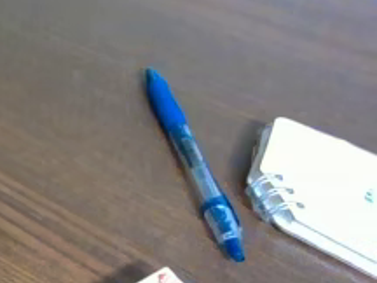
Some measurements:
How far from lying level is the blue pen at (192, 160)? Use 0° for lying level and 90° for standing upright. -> 1 degree
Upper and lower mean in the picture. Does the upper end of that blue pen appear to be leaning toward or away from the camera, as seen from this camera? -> Away
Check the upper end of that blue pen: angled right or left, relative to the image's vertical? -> Left
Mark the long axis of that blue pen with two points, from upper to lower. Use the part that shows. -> (148, 69) and (241, 261)
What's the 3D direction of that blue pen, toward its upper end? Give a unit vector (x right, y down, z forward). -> [-0.30, -0.72, 0.62]
